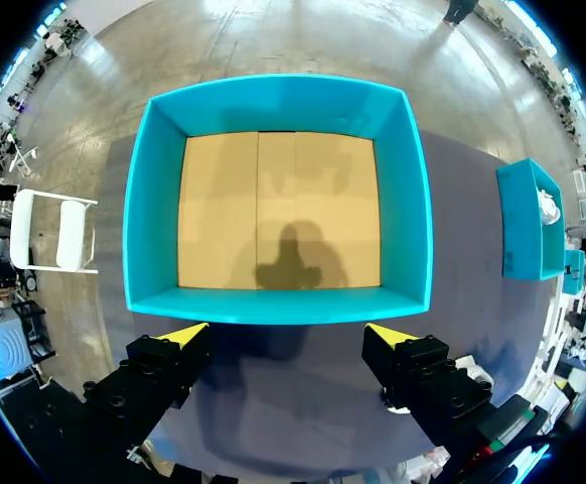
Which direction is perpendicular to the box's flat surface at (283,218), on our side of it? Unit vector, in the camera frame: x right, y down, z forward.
[0.03, -0.03, -1.00]
